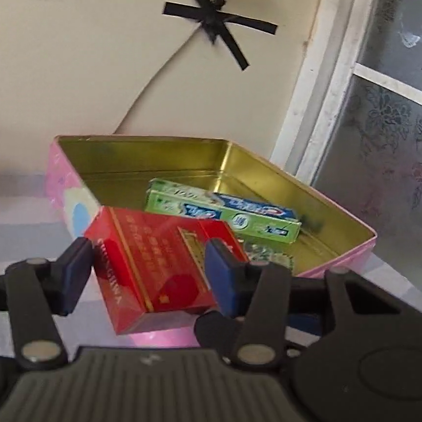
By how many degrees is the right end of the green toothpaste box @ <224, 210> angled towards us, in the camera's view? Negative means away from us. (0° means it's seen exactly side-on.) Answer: -12
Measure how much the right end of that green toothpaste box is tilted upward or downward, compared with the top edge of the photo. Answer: 15° down
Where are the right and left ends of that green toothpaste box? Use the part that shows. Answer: <300, 229> and <147, 189>
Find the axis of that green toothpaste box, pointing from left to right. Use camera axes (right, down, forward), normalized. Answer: x=0.95, y=0.25, z=0.17
